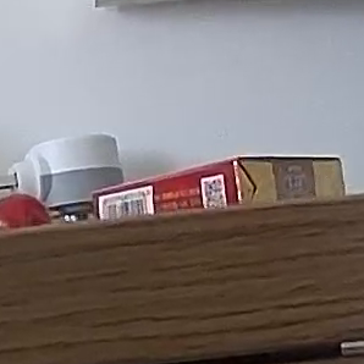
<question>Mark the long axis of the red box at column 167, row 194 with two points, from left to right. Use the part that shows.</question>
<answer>column 95, row 208 and column 239, row 181</answer>
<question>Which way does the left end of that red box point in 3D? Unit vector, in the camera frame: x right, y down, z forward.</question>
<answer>[-0.65, 0.14, 0.75]</answer>
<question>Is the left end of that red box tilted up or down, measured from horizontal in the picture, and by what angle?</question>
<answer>down by 11°</answer>
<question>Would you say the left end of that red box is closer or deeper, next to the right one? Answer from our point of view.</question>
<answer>deeper</answer>
